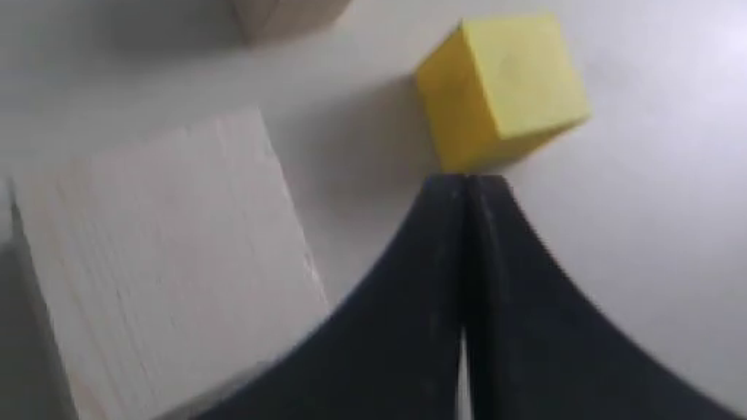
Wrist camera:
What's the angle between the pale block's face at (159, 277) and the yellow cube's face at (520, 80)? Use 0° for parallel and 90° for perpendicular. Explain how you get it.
Normal (right, down, forward): [0.37, -0.22, -0.90]
Other normal: [0.39, -0.21, -0.90]
Result: 1 degree

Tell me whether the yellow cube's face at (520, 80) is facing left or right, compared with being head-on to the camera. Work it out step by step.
Normal (right, down, forward): [0.39, -0.21, -0.90]
Result: Right

